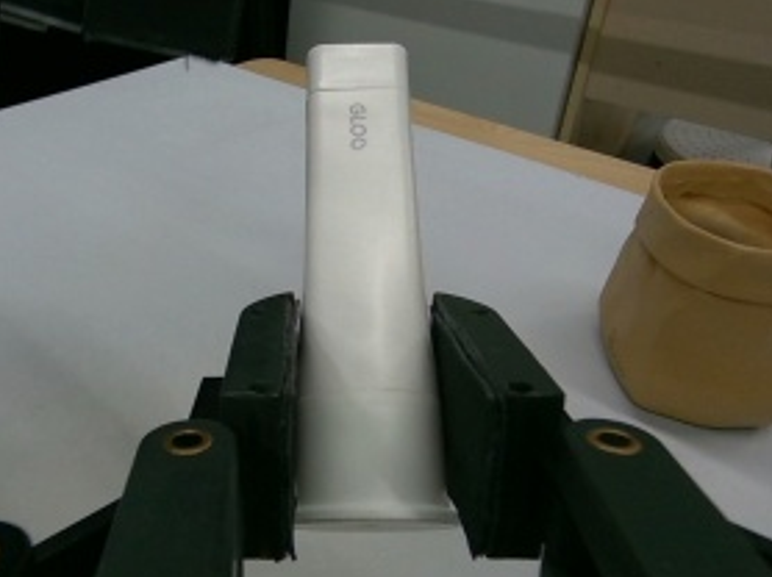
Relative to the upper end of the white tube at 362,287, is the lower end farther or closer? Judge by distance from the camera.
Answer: Closer
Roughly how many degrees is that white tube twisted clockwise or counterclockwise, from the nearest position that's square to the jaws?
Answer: CCW by 1°
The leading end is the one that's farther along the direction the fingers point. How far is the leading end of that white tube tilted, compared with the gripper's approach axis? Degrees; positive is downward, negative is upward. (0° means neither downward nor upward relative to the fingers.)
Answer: -49
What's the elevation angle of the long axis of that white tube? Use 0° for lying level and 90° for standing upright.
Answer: 29°
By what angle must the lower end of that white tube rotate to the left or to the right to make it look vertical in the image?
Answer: Turn it left by 3°
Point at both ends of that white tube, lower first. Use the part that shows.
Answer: 373,525 and 350,45
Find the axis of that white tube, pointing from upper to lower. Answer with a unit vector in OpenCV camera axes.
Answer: (0.06, 0.91, -0.41)
